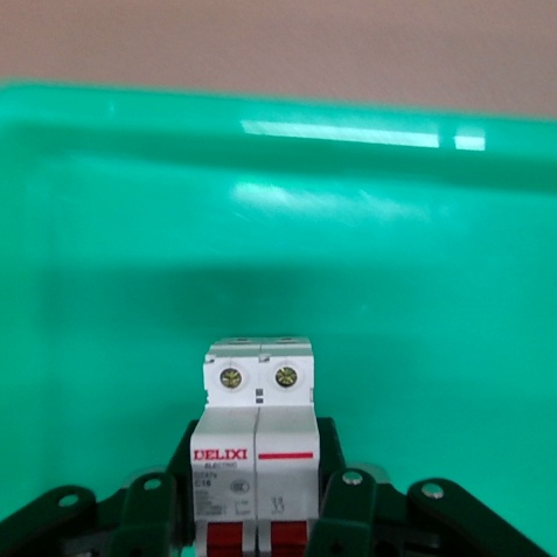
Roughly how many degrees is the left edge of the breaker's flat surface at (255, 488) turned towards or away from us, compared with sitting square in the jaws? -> 1° towards
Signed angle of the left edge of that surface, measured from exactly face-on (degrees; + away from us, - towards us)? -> 3
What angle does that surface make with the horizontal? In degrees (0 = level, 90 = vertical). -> 7°
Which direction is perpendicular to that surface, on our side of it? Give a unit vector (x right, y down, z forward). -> (0.00, 0.00, -1.00)
